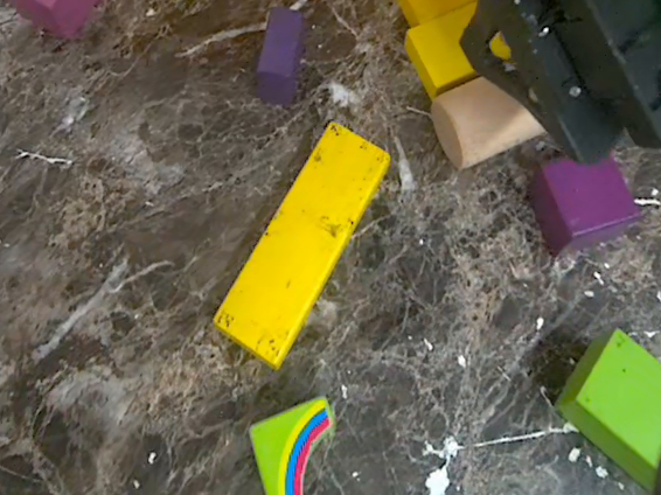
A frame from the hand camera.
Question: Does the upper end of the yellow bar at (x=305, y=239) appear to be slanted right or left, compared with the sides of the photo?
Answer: Right

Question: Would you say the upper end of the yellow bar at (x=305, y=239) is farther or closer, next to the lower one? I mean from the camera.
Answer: Farther

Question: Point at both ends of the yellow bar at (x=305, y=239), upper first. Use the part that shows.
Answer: (x=364, y=137) and (x=242, y=347)

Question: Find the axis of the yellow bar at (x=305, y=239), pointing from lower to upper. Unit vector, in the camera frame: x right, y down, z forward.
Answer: (0.52, -0.83, 0.22)

